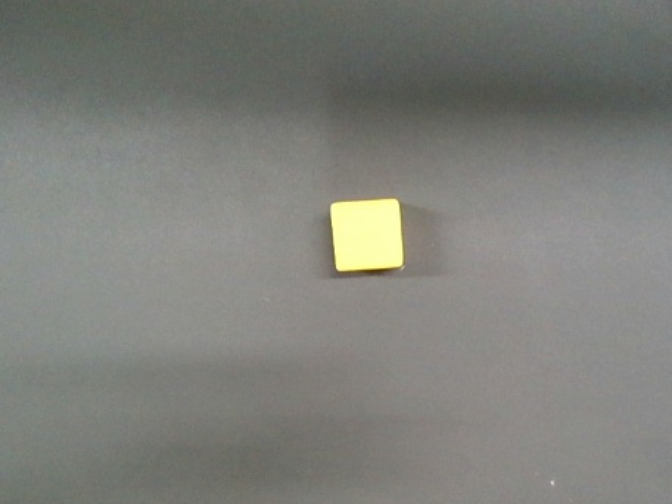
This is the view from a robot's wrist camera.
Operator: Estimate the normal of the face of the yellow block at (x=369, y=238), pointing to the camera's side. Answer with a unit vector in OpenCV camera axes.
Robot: [-0.04, 0.00, -1.00]
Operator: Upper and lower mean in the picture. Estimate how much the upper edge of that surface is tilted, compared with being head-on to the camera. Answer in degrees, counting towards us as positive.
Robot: -1
